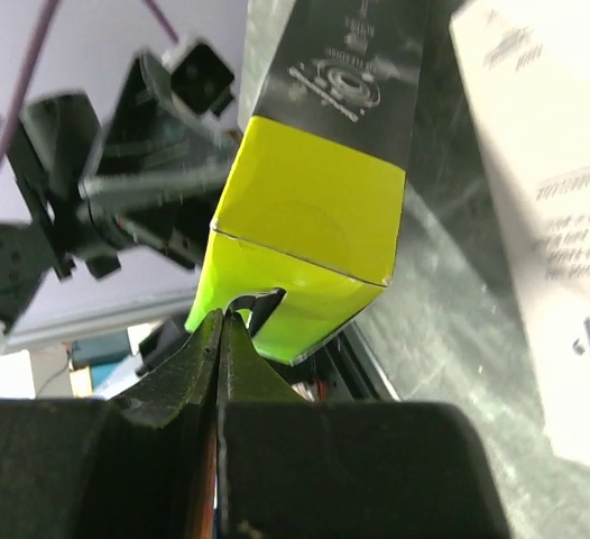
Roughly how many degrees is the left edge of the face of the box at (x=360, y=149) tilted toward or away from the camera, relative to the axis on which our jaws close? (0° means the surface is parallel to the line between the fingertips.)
toward the camera by 3 degrees
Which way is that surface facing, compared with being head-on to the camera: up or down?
up
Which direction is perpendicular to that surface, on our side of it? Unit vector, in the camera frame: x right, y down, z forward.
x=0.16, y=-0.43, z=-0.89
